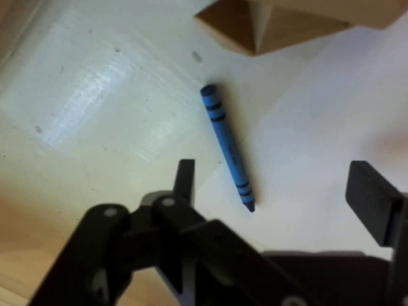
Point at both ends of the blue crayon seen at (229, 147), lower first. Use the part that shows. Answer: (253, 211) and (206, 85)
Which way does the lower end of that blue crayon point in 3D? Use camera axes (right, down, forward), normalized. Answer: (0.32, 0.73, 0.60)
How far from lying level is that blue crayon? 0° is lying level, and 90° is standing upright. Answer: 1 degree
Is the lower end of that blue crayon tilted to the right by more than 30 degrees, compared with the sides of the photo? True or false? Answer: false
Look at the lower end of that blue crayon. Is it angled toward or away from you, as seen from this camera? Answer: away
